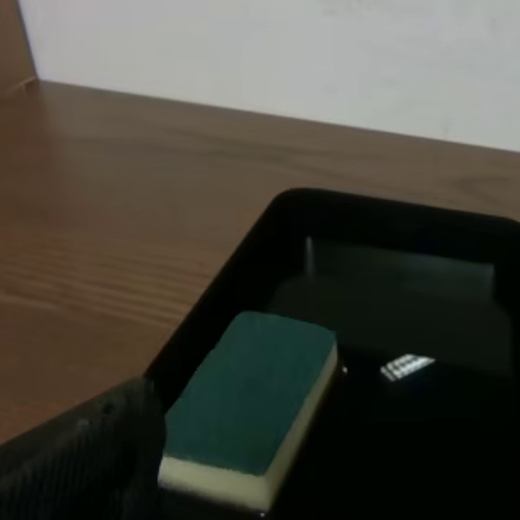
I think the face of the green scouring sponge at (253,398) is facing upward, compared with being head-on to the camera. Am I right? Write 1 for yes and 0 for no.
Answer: 1
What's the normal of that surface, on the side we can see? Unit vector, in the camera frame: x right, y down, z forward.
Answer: [-0.04, -0.79, -0.61]
